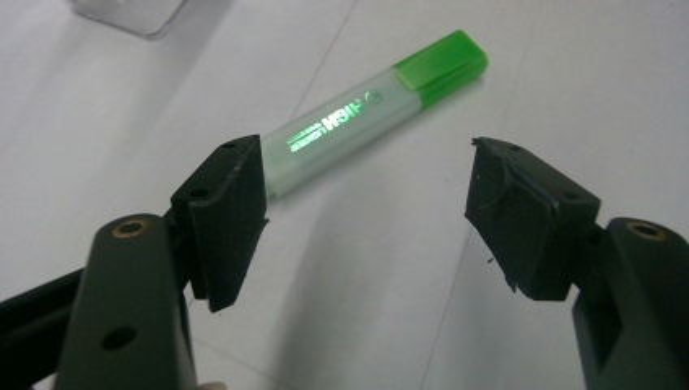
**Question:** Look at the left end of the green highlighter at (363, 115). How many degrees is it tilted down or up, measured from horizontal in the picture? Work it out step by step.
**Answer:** Ends: left (256, 178); right (481, 45)
Result: 31 degrees down

